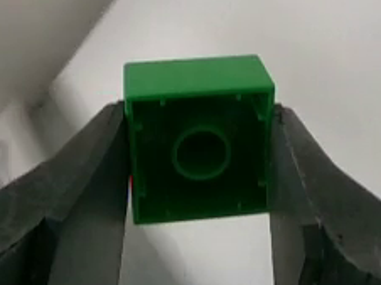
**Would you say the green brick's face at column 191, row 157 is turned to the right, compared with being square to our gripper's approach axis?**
yes

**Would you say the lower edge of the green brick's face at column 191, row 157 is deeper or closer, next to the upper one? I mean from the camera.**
deeper

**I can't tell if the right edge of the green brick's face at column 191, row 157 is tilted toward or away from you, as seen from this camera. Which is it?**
away

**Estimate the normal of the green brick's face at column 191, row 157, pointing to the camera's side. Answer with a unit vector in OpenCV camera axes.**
[0.12, 0.50, -0.86]

